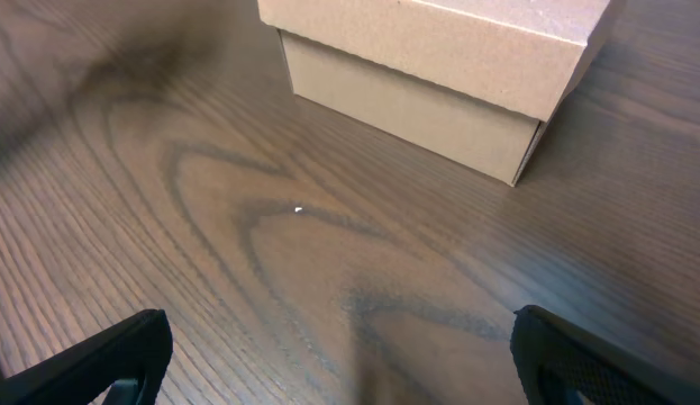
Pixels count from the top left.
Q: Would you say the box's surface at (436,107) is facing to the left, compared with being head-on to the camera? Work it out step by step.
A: Normal (right, down, forward): (-0.57, 0.74, -0.36)
Result: Yes
